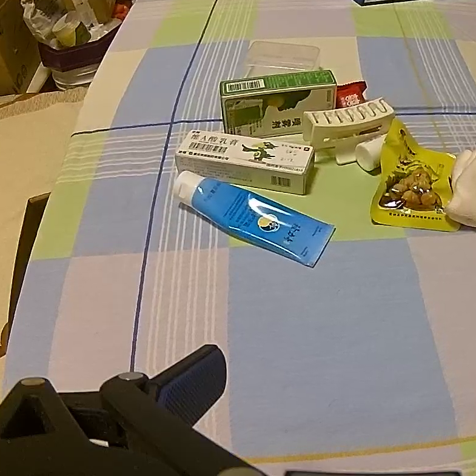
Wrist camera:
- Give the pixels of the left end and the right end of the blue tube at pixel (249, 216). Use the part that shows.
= (175, 181) and (324, 251)
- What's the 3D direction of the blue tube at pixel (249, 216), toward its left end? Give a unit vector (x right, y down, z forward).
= x=-0.88, y=-0.42, z=0.21
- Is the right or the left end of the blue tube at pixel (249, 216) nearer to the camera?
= The right end
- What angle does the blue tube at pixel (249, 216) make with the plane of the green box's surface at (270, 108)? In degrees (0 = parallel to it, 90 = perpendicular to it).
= 33°
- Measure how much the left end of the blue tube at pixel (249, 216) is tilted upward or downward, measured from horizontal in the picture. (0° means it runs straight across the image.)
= 25° upward
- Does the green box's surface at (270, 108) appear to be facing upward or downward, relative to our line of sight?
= Downward
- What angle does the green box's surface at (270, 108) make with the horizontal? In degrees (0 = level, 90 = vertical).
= 85°
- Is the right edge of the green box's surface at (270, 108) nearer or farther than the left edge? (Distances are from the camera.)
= Farther
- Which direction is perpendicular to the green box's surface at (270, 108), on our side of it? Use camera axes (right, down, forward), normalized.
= x=0.11, y=0.72, z=-0.68
